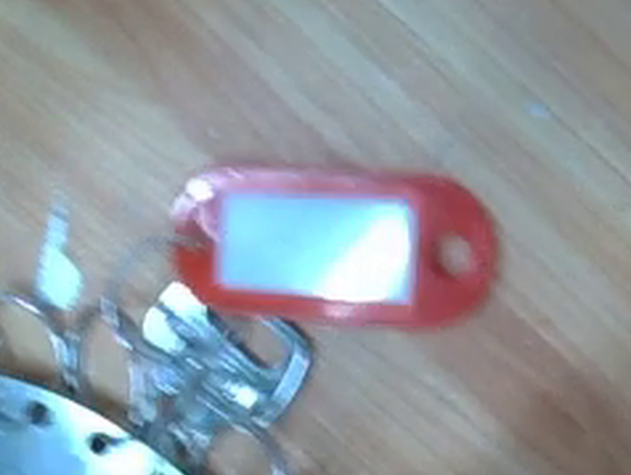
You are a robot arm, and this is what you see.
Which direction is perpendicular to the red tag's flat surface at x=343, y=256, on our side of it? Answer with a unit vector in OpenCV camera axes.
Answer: [-0.27, 0.02, -0.96]
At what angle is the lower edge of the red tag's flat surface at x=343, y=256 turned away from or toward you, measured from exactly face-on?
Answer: away by 2 deg
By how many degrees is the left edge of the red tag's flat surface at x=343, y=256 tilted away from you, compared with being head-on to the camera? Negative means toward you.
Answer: 14
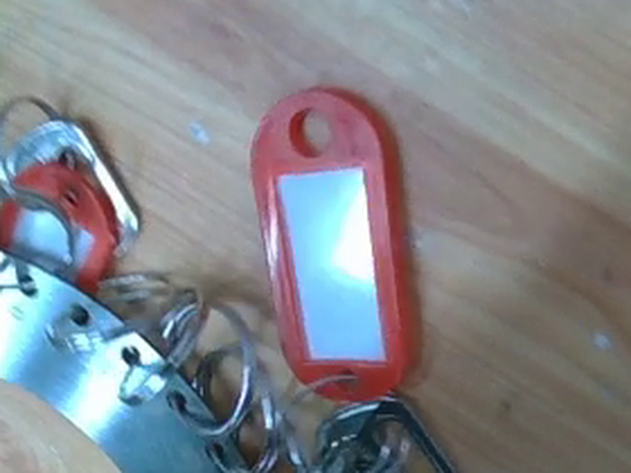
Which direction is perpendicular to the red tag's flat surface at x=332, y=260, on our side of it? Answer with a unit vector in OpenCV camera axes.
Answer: [-0.39, 0.25, -0.88]
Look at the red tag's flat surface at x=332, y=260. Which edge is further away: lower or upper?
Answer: lower
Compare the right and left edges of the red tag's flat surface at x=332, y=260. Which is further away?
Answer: left
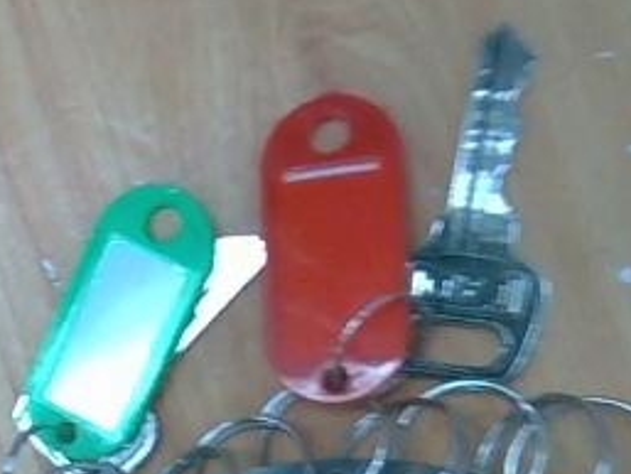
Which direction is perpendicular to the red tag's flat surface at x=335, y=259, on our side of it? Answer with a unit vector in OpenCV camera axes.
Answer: [-0.04, -0.25, -0.97]
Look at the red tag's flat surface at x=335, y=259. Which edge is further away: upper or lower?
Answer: upper
